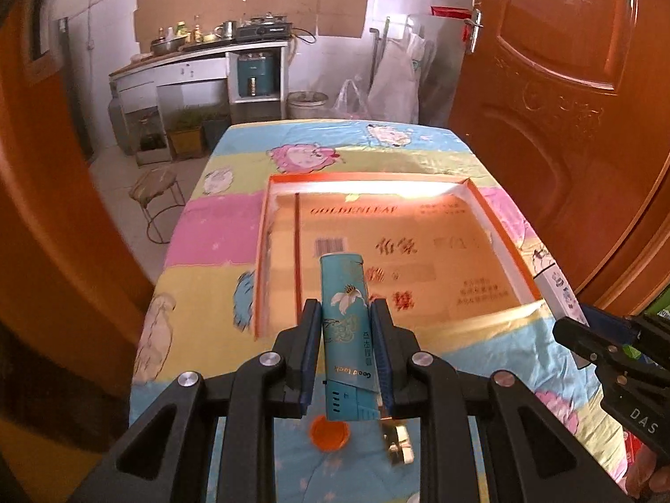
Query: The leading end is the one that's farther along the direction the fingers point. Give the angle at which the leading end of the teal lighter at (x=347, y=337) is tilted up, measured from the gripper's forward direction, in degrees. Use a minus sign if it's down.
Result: 41
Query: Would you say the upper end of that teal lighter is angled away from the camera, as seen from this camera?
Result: yes
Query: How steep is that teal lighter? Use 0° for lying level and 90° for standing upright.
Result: 8°
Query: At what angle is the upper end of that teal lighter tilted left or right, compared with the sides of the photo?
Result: 6° left
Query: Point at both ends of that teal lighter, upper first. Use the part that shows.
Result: (x=339, y=252) and (x=356, y=421)
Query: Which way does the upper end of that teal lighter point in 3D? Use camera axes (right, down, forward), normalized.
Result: [-0.07, -0.85, 0.52]
